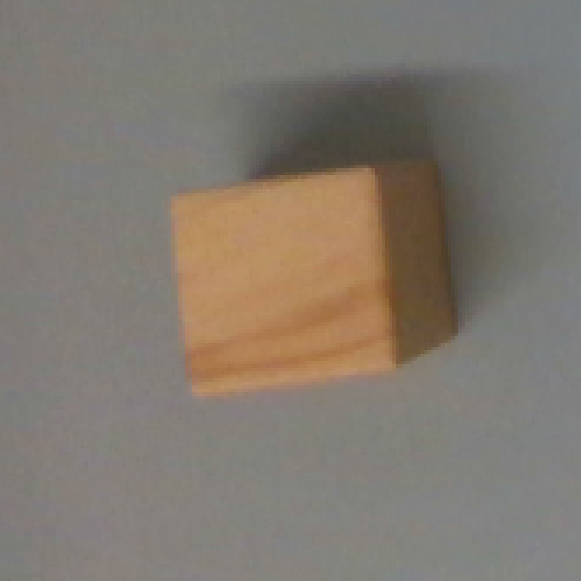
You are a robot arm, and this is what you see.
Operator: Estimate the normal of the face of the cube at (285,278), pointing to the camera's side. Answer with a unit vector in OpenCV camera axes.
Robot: (-0.34, 0.10, -0.93)
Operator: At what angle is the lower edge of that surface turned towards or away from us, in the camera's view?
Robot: 6 deg away
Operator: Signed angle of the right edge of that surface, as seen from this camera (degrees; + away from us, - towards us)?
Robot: -20
